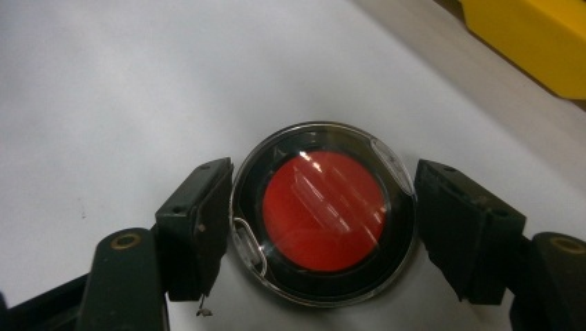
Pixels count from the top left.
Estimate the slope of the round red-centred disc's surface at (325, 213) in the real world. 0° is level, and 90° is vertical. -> 2 degrees
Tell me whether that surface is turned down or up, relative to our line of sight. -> up
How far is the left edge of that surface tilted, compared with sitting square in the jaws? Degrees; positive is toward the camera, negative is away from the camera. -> -2
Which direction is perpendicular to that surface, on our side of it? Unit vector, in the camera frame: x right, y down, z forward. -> x=-0.02, y=-0.34, z=-0.94
